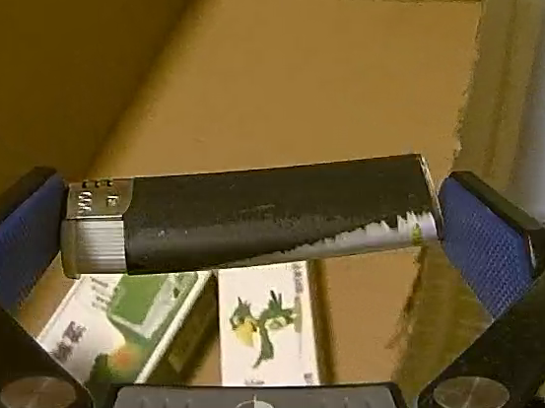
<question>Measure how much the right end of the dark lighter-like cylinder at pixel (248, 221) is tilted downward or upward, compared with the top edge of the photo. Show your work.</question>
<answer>Ends: right (436, 197); left (59, 236)
Result: 6° upward</answer>
